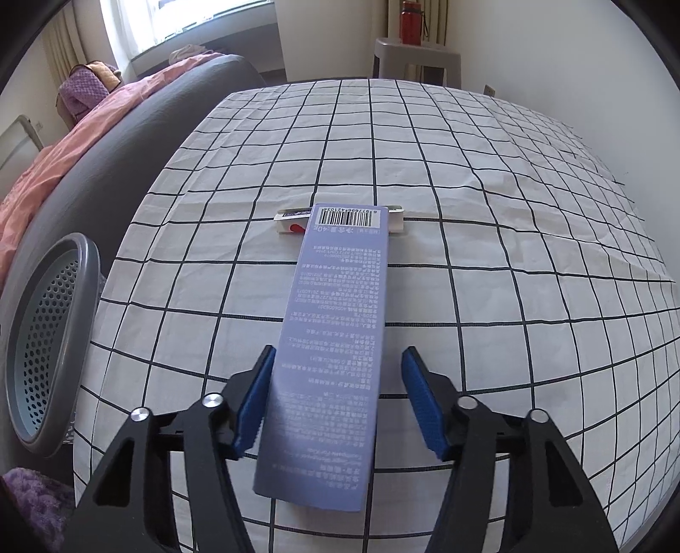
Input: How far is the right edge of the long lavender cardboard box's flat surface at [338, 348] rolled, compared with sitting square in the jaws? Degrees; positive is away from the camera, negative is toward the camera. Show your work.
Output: Normal (right, down, forward): x=-0.09, y=-0.51, z=-0.86
Line between the fingertips: x=1.00, y=0.00, z=0.00
Result: -6
